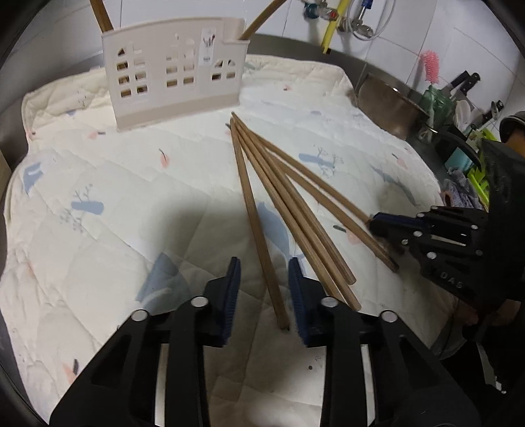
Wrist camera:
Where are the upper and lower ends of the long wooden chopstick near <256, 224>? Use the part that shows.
<230, 118> and <284, 329>
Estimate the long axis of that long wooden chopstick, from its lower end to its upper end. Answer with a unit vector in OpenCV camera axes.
[-0.23, -0.82, 0.52]
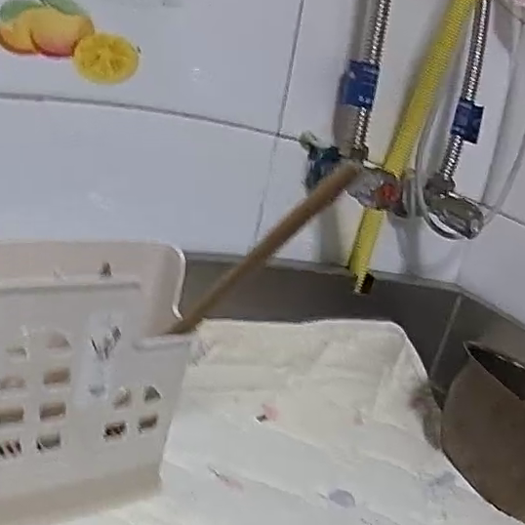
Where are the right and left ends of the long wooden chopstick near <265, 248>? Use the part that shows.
<358, 163> and <173, 335>
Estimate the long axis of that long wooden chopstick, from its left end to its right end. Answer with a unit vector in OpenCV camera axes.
[0.68, -0.64, -0.34]
